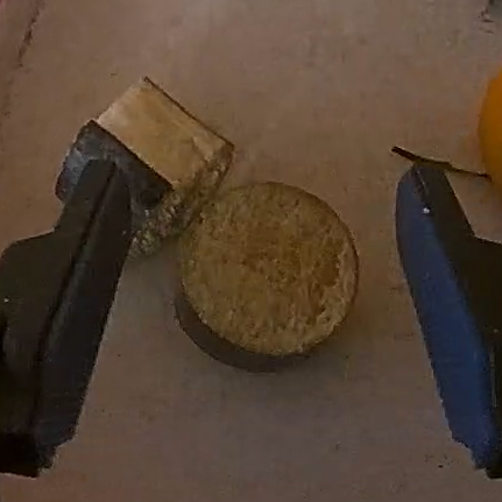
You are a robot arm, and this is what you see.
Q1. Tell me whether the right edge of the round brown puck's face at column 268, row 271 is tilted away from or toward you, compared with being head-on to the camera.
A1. Away.

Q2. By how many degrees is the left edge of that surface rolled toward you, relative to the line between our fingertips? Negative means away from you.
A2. 7

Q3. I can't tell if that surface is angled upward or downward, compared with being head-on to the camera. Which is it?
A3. Up.

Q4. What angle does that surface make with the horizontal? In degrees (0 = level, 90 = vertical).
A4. 6 degrees.

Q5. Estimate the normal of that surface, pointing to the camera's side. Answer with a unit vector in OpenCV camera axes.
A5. (0.13, -0.26, -0.96)

